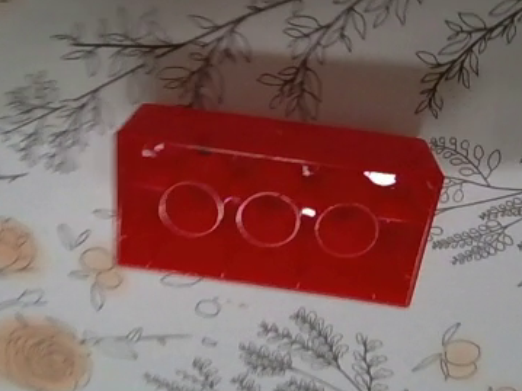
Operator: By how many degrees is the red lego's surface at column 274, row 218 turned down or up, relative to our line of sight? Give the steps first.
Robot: Normal (right, down, forward): (-0.09, 0.45, -0.89)
Result: 29 degrees down
